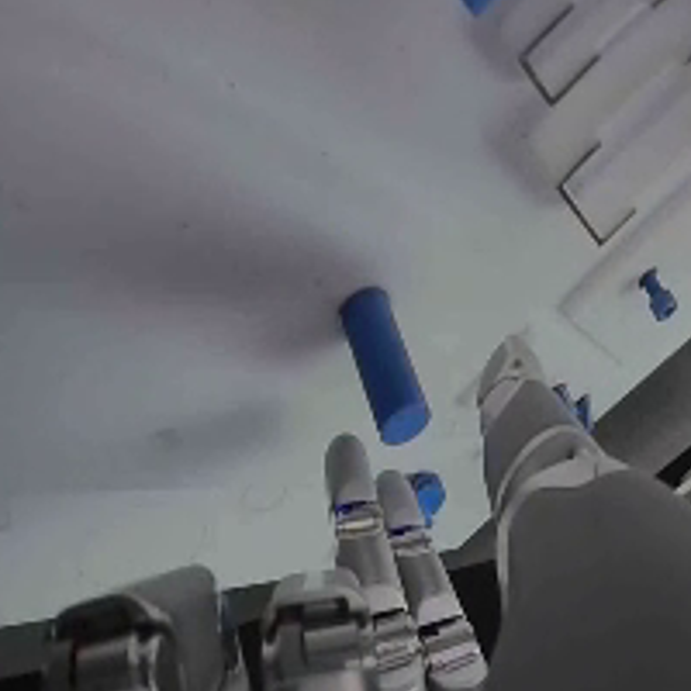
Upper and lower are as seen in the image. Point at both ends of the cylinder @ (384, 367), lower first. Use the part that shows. (411, 439) and (358, 293)
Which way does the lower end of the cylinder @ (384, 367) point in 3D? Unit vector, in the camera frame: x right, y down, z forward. (0.29, 0.72, -0.63)
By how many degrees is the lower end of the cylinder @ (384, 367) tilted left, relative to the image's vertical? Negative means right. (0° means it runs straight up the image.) -20
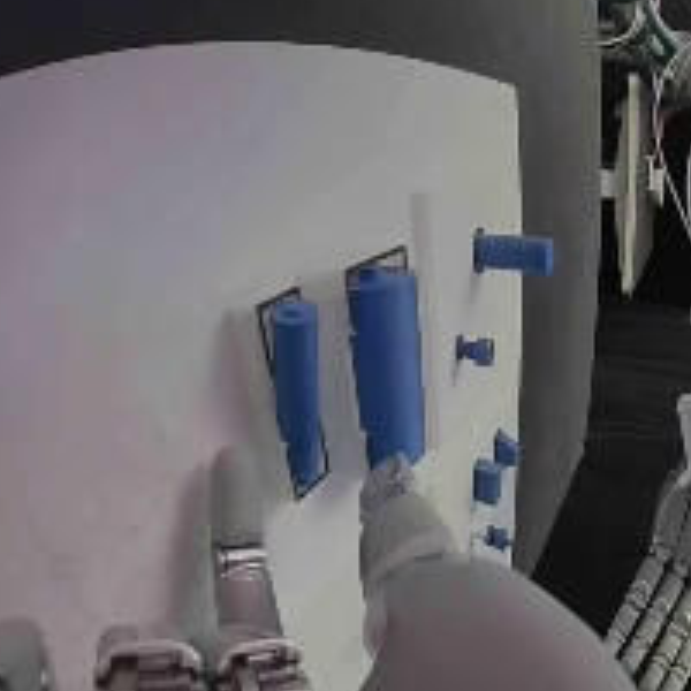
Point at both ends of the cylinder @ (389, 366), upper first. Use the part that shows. (380, 268) and (396, 463)
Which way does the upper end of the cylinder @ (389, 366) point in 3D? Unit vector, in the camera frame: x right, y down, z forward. (-0.14, -0.94, -0.31)
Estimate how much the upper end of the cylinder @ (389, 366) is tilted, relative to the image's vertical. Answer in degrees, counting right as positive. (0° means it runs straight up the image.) -5
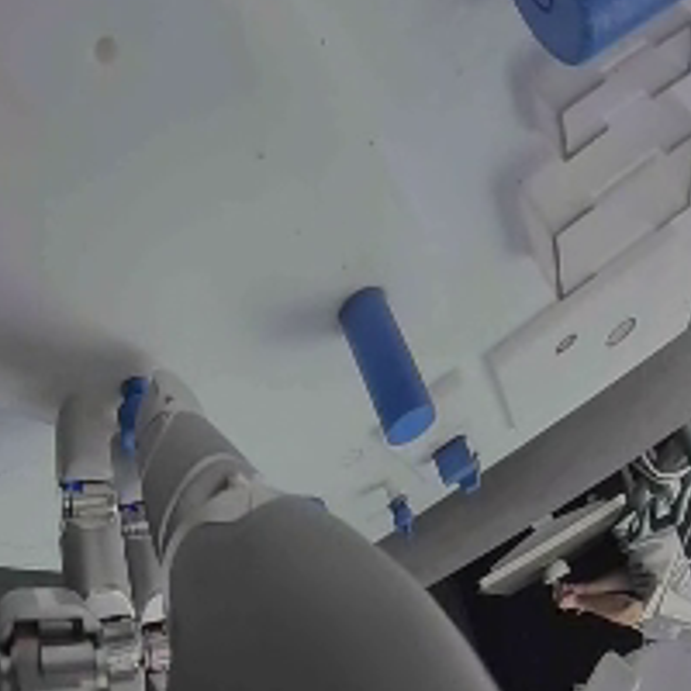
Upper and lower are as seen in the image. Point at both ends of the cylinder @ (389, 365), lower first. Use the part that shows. (419, 434) and (356, 296)
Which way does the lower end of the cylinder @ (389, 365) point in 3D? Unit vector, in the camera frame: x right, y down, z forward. (0.38, 0.71, -0.59)
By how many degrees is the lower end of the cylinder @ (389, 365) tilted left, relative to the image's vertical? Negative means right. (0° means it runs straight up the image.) -25
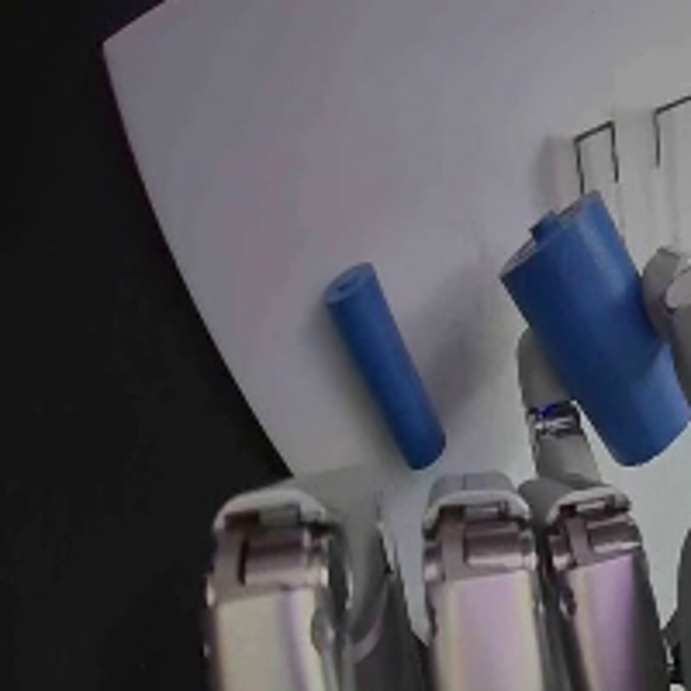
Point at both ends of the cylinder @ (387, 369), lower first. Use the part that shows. (433, 460) and (343, 274)
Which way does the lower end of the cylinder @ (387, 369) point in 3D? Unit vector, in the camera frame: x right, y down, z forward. (0.50, 0.77, 0.40)
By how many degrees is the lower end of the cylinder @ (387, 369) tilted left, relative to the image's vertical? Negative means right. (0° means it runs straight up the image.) -26
